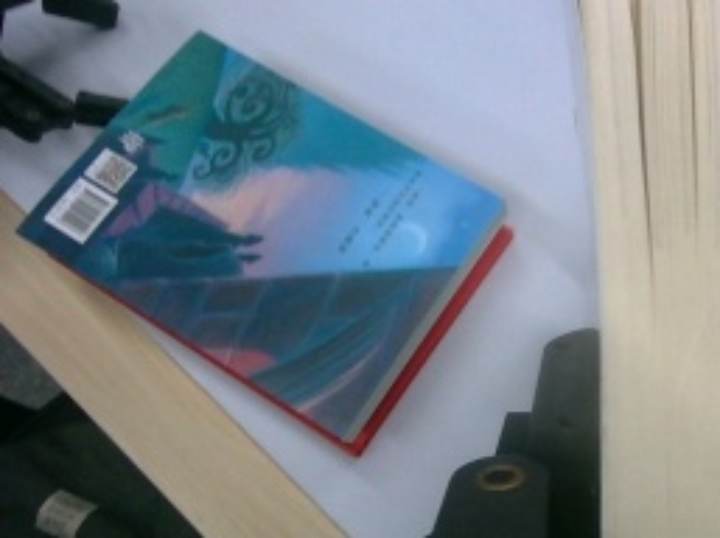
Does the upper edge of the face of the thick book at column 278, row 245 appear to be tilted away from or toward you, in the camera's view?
Away from me
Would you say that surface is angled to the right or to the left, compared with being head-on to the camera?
To the left
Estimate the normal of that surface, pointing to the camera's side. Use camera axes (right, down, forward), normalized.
x=-0.32, y=-0.34, z=-0.88
